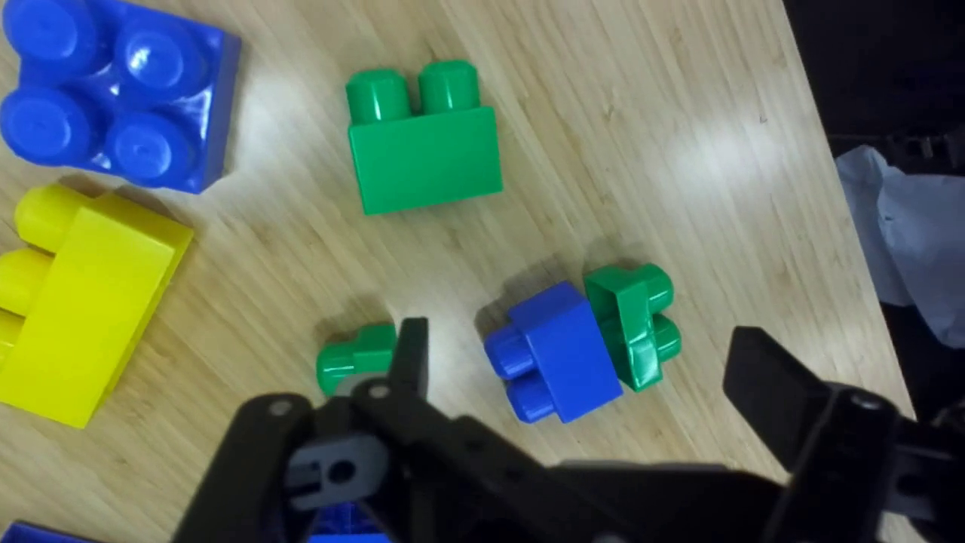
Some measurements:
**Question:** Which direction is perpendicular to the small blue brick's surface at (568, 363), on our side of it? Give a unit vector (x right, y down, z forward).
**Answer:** [0.20, 0.24, -0.95]

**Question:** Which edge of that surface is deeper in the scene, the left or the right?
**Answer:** Right

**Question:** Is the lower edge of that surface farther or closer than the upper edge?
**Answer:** Farther

